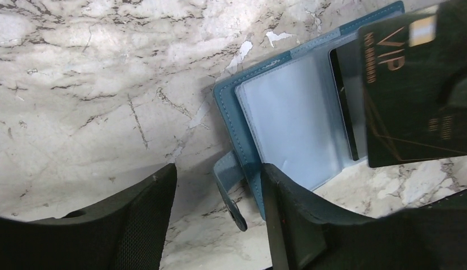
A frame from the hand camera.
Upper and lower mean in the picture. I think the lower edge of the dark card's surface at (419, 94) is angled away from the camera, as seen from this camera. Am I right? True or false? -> True.
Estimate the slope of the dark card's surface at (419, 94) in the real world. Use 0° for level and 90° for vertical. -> 39°.
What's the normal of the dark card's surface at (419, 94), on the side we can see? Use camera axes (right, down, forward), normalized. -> [-0.28, 0.48, -0.83]
